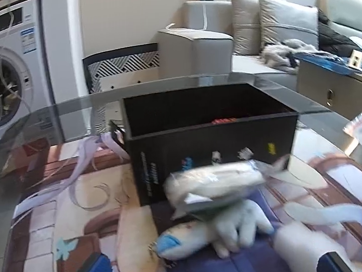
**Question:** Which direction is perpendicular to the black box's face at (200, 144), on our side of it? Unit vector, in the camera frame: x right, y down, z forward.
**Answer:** [0.28, 0.42, -0.86]

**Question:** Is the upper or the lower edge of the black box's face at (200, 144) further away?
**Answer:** lower

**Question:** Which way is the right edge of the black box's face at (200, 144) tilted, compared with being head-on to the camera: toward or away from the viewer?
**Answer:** away

